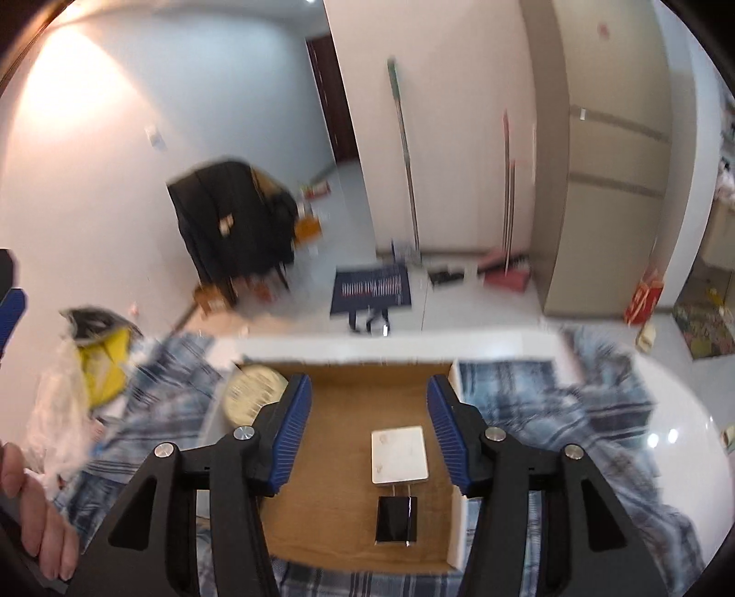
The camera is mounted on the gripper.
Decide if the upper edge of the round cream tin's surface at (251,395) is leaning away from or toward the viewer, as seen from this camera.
Away from the viewer

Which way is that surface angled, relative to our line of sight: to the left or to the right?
To the left

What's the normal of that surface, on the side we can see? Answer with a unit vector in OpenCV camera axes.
[-0.17, -0.69, -0.70]

